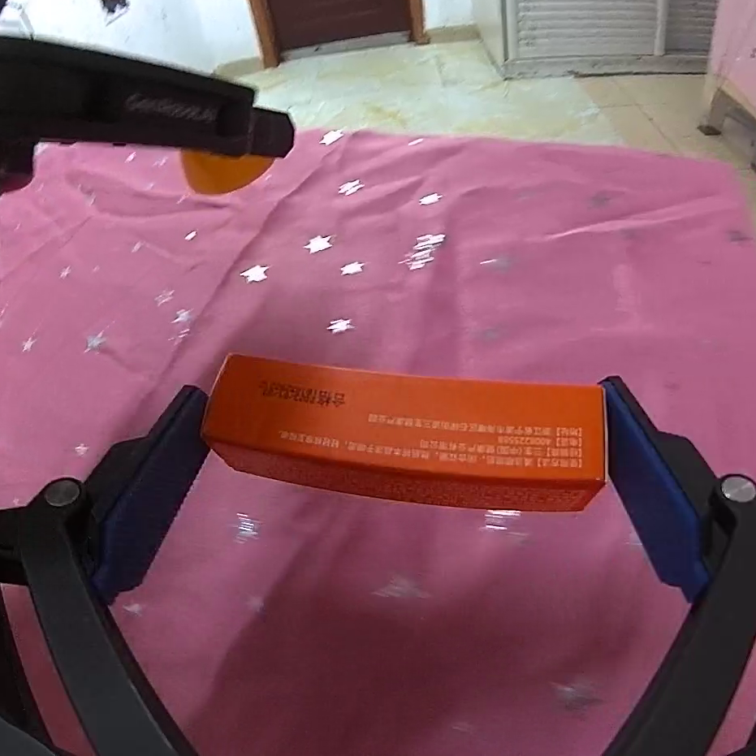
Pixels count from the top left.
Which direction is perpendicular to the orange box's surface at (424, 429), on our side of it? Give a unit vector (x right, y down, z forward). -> x=-0.13, y=-0.46, z=-0.88
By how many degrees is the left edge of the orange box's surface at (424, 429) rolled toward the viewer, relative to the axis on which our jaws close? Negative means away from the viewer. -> -6
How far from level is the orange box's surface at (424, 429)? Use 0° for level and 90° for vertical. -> 5 degrees.
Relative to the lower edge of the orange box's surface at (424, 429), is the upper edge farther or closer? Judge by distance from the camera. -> Farther.
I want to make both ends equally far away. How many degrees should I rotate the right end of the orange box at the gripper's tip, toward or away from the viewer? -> Turn it away from the viewer by 9 degrees.
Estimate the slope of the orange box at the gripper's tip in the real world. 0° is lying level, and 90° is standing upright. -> 3 degrees.
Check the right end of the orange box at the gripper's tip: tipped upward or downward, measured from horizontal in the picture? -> Down.
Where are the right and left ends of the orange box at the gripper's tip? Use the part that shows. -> (609, 457) and (207, 399)
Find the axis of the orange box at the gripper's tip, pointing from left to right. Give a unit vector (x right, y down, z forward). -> x=0.97, y=0.14, z=-0.21
